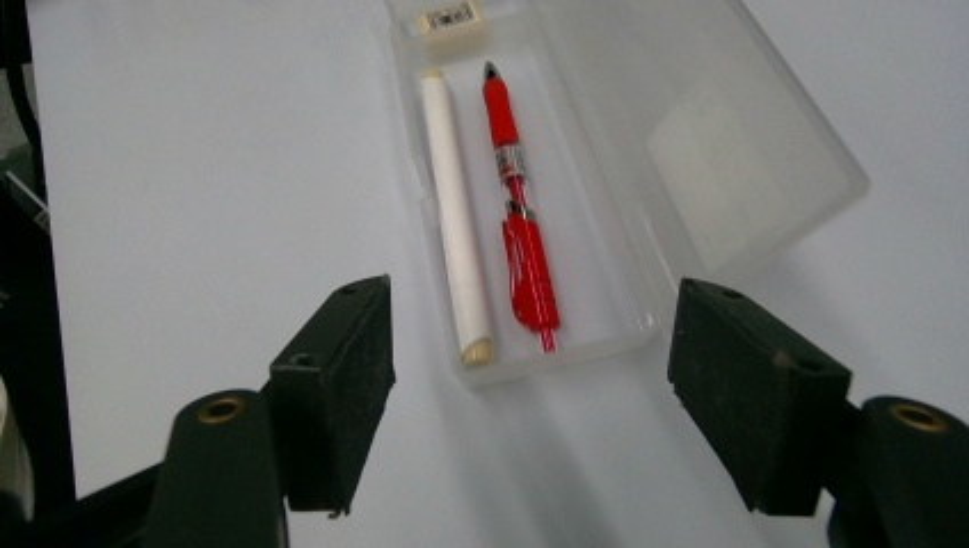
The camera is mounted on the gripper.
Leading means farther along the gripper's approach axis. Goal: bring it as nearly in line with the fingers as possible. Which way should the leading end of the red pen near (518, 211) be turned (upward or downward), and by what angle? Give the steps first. Ends: upper (492, 61); lower (542, 352)
Axis, lower to upper (right, down, forward): x=-0.12, y=-0.91, z=0.41
Fingers: x=-0.01, y=-0.31, z=0.95
Result: turn it 48° down
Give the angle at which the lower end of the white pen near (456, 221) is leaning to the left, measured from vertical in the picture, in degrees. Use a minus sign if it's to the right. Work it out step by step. Ends: lower (480, 364); upper (431, 69)
Result: -9
